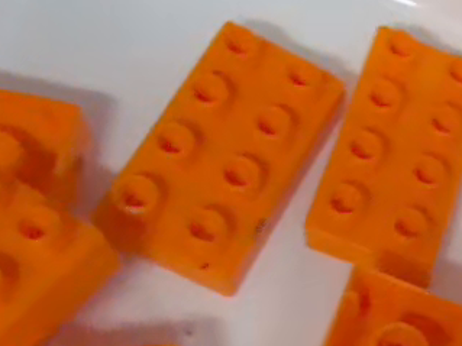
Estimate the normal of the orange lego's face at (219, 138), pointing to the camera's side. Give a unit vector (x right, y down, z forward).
[-0.13, -0.54, -0.83]
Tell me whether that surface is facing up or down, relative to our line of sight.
up
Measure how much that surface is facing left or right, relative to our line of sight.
9 degrees left
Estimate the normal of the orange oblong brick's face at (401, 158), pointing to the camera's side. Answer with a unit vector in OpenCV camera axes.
[-0.14, -0.52, -0.84]
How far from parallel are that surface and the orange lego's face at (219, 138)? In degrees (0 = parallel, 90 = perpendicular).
1 degree
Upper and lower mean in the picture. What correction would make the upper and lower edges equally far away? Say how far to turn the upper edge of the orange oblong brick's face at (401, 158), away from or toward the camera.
turn it 33 degrees toward the camera
